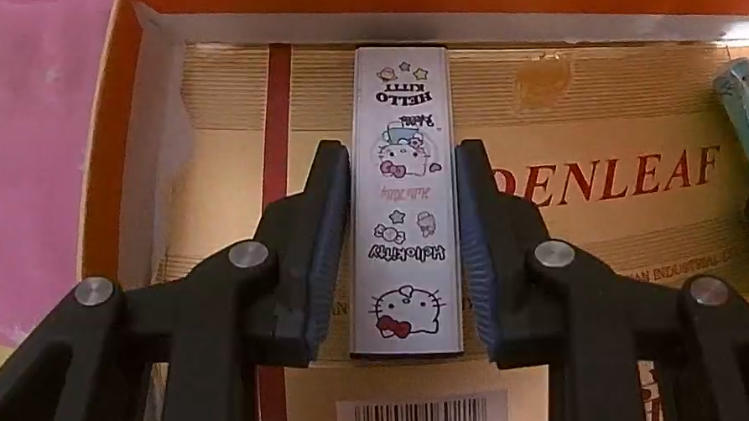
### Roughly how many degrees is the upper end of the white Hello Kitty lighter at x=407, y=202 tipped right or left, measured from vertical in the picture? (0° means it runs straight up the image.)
Left by 2°.

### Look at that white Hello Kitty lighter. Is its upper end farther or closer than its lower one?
Farther.

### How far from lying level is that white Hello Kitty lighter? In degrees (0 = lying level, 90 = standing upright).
6°.

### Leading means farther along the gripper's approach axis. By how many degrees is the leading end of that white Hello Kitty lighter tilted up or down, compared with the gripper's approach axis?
Up by 42°.

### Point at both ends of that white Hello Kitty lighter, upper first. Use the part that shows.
x=401, y=47 and x=413, y=356

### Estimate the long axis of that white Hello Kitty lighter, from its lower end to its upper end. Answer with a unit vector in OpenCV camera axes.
(-0.01, -0.98, 0.21)

